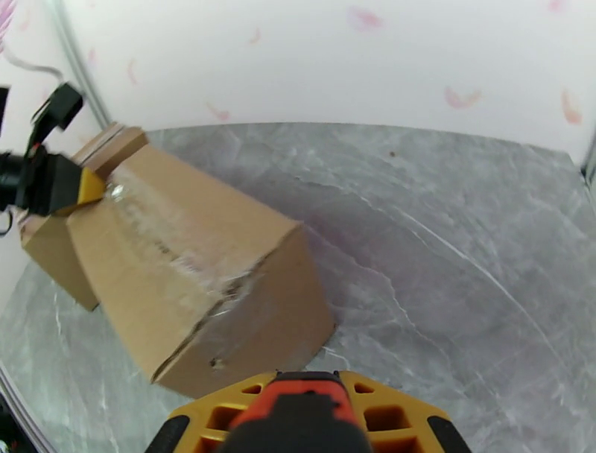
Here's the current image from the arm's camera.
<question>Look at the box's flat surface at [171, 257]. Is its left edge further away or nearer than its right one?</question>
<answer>further away</answer>
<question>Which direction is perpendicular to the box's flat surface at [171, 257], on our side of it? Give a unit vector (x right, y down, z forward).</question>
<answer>x=-0.20, y=-0.61, z=-0.77</answer>
